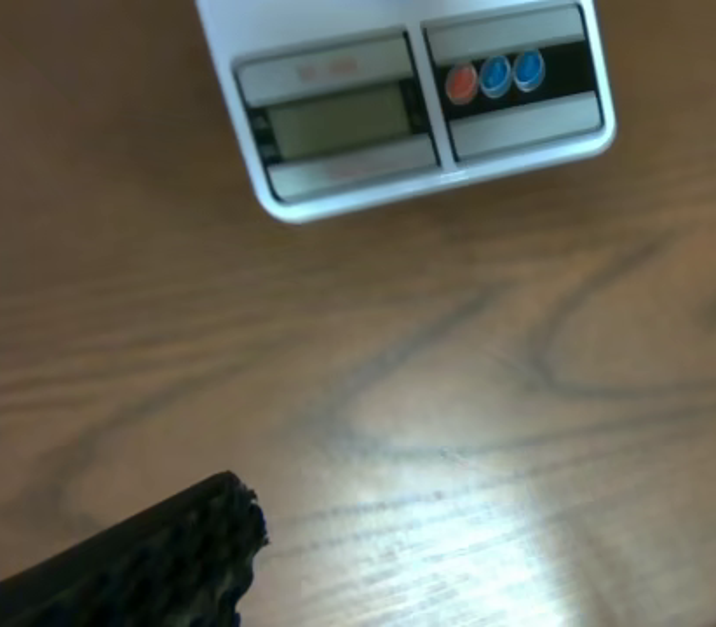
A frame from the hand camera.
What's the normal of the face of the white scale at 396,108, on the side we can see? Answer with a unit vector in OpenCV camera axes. x=-0.07, y=0.16, z=-0.98
